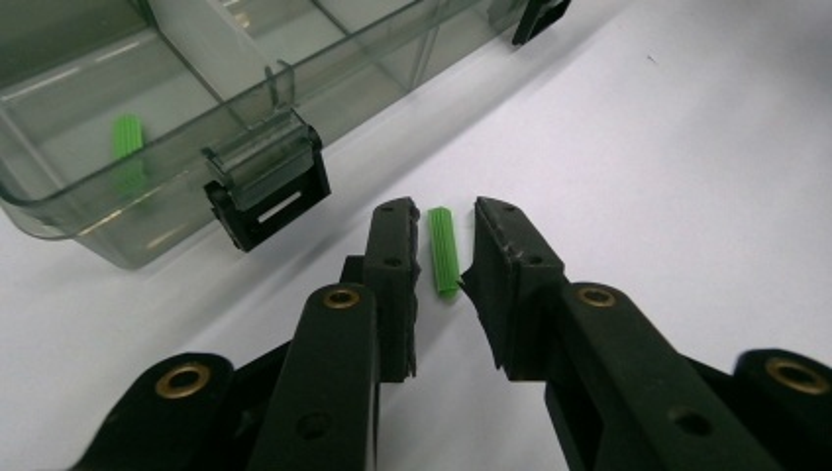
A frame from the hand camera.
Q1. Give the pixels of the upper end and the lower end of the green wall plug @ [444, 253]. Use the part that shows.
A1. [438, 207] and [450, 299]

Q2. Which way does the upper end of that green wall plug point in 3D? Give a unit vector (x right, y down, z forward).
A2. x=-0.09, y=-0.93, z=0.37

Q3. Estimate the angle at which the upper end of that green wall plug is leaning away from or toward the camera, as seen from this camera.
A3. Away by 19°.

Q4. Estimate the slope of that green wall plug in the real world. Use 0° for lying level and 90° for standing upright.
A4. 1°.

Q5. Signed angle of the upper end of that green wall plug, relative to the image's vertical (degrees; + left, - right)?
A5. 7

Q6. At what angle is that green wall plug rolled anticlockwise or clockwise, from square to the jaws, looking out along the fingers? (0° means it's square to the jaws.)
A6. Anticlockwise by 7°.

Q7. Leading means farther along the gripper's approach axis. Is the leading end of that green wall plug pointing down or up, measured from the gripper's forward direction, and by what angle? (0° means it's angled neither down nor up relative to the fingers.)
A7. Up by 51°.

